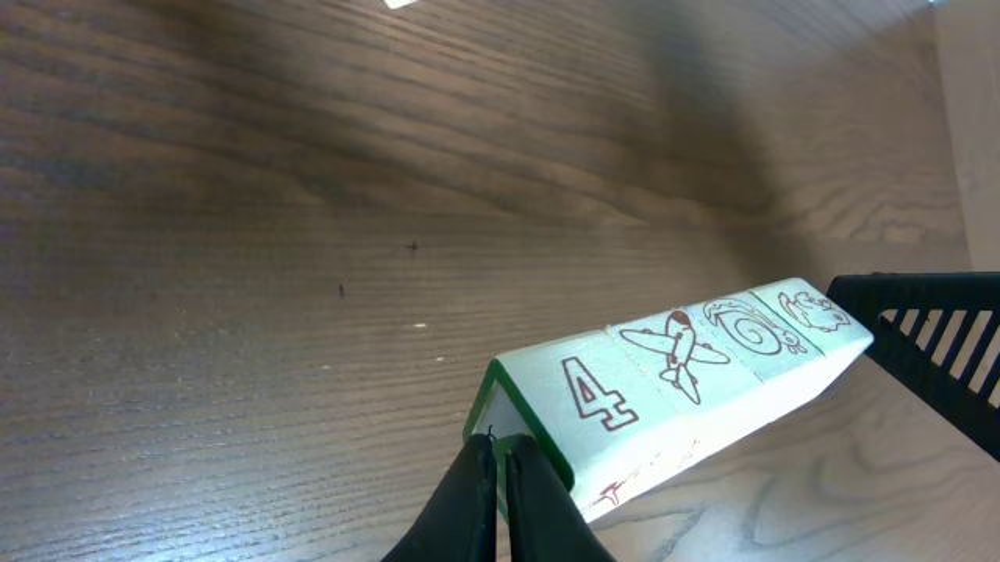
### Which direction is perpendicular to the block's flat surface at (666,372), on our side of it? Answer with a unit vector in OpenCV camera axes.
x=0.27, y=-0.74, z=-0.61

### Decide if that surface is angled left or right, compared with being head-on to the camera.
right

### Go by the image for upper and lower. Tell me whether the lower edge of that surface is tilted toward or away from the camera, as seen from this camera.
toward

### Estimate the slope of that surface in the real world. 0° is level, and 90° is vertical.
43 degrees

